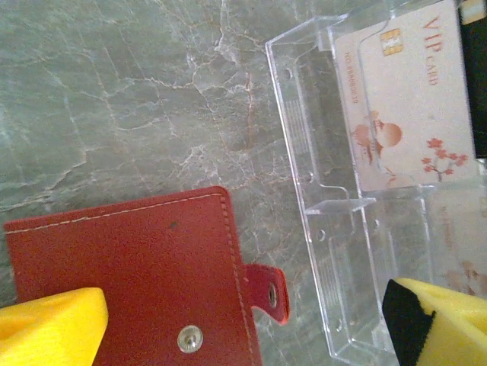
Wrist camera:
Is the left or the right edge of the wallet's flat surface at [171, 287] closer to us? The left edge.
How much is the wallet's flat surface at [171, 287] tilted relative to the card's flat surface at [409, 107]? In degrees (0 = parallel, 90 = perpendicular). 54°.
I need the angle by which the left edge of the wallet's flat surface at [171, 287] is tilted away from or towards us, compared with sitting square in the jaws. 26° towards us.
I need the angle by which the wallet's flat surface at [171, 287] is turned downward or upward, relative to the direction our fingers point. 28° upward.
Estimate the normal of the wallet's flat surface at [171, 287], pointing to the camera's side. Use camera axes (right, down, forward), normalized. x=0.43, y=-0.05, z=-0.90
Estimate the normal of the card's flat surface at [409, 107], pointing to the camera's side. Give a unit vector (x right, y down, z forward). x=-0.44, y=0.23, z=-0.87
